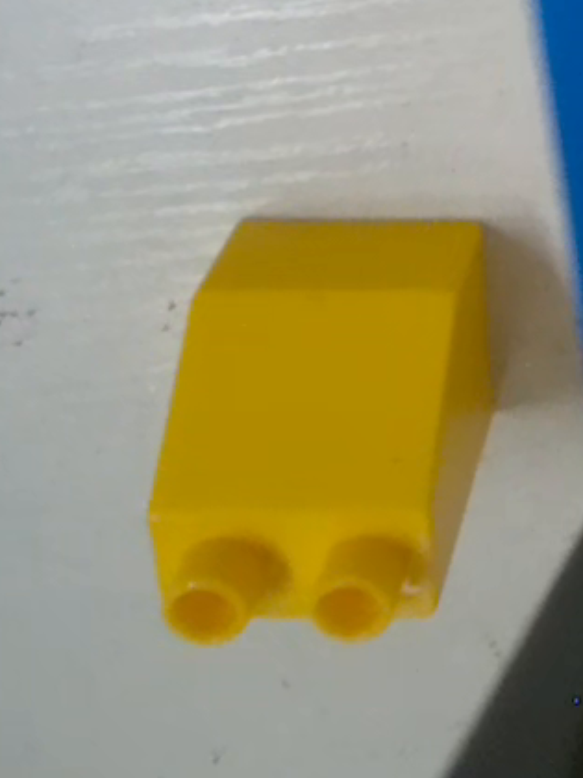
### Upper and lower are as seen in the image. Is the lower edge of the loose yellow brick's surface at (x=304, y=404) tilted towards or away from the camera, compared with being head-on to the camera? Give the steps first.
Normal (right, down, forward): [-0.27, -0.17, -0.95]
Result: Towards the camera.

